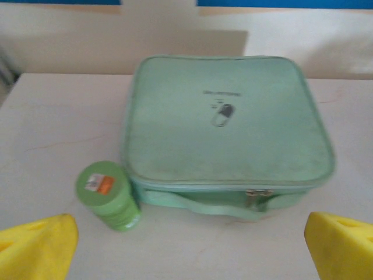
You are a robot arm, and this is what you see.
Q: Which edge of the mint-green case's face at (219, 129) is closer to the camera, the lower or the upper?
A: lower
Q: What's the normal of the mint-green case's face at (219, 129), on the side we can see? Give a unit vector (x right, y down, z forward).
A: x=0.01, y=-0.53, z=-0.85
